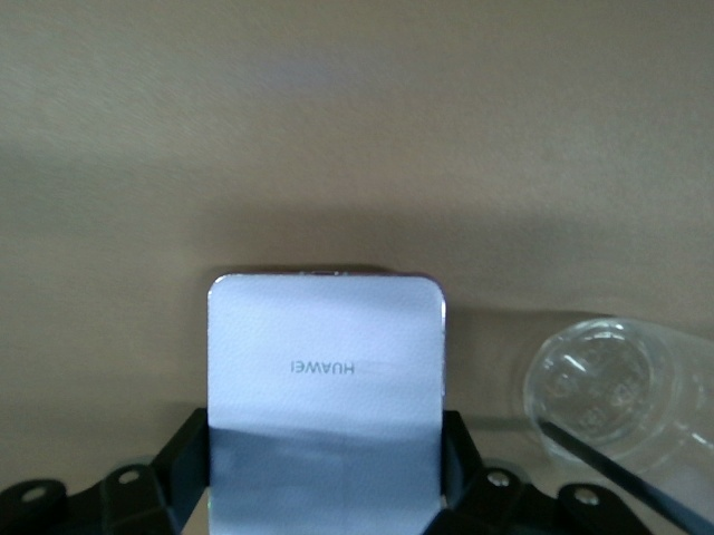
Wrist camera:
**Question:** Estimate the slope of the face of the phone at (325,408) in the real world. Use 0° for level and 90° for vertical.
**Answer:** 13 degrees

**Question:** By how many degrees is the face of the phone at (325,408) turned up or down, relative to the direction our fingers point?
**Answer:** 7 degrees up

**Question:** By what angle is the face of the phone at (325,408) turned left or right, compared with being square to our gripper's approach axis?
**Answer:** 2 degrees left

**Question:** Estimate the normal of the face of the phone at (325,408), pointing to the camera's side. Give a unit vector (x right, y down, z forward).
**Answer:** x=-0.04, y=-0.01, z=-1.00

